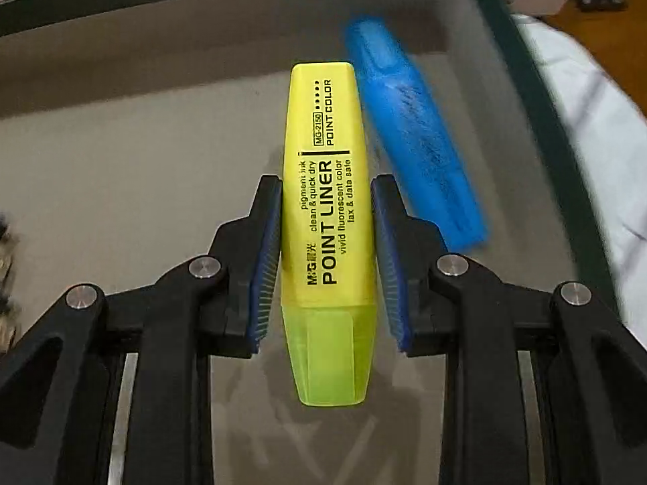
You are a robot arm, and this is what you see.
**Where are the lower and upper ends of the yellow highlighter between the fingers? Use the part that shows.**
(329, 406) and (322, 63)

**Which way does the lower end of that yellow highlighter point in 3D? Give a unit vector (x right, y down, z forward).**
[0.02, 0.99, -0.13]

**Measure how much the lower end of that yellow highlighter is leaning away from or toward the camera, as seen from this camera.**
10 degrees toward

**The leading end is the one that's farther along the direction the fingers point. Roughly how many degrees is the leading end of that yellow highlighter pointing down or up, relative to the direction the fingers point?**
45 degrees up

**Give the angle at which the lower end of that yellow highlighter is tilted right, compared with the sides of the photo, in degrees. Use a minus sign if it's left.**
1

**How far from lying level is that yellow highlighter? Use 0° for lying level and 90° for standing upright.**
2 degrees

